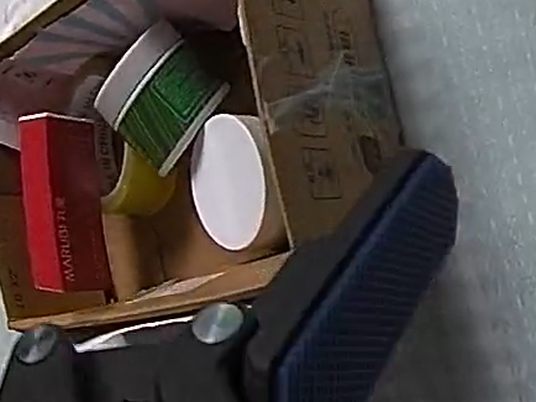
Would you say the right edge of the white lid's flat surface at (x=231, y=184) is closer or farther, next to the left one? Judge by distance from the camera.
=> closer
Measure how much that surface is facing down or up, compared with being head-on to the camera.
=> 4° down
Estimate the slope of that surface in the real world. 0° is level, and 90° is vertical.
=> 3°
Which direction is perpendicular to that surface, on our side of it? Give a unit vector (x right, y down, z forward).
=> (-0.75, 0.07, -0.66)
